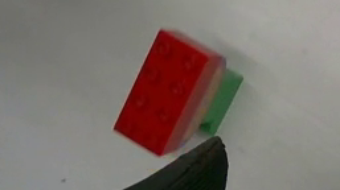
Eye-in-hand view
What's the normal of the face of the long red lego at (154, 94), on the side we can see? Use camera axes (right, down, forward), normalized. (-0.41, 0.07, -0.91)
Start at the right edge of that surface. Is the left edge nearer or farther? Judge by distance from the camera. farther
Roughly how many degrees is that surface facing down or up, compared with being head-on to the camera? 4 degrees down
